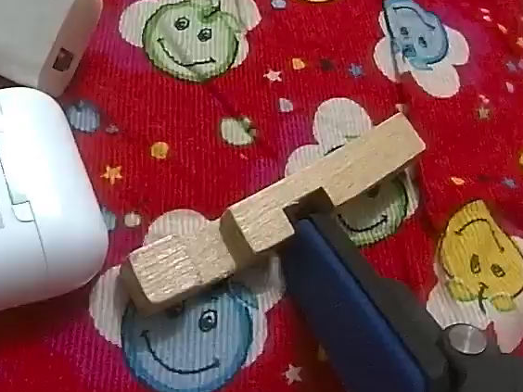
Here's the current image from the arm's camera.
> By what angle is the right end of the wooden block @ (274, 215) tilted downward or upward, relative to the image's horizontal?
up by 30°
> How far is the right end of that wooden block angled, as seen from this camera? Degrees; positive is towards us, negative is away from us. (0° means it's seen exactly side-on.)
-29
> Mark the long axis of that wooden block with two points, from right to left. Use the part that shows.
(414, 126) and (127, 292)
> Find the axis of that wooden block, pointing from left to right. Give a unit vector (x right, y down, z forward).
(0.79, -0.42, 0.45)
